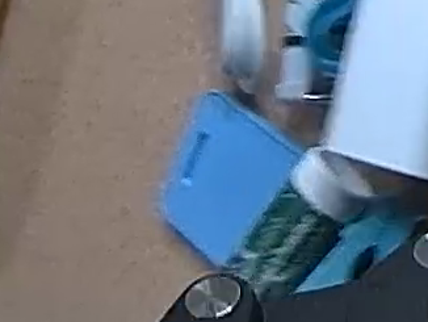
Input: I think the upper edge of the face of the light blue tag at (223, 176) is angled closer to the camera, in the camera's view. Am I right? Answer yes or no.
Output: No.
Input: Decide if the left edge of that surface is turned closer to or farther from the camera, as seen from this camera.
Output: Farther.
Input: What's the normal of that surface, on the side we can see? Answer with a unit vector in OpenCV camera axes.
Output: [-0.67, -0.14, -0.73]
